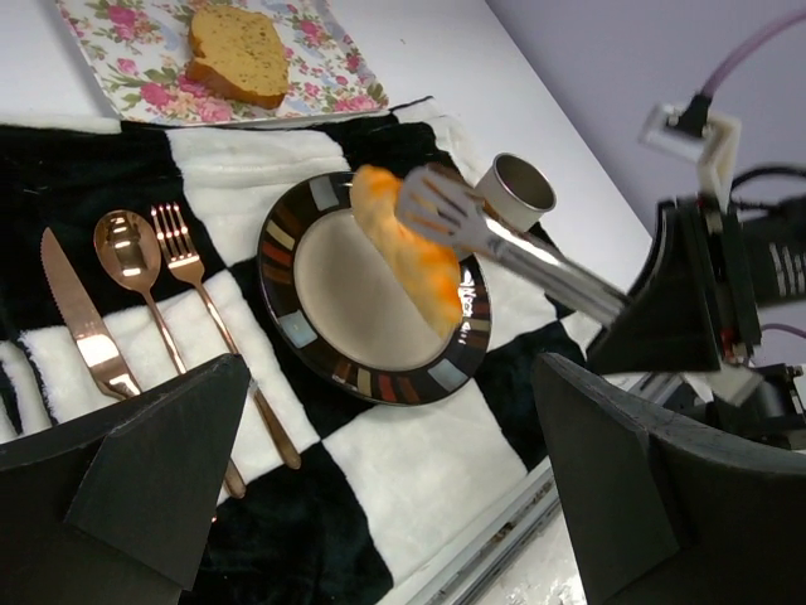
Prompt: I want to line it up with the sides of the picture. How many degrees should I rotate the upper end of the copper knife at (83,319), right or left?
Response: Turn it 27° right.

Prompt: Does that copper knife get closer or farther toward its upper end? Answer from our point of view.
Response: Farther.

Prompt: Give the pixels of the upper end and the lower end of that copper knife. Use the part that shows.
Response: (38,231) and (124,400)

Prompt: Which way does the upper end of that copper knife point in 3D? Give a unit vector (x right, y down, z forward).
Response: (-0.53, -0.84, 0.15)

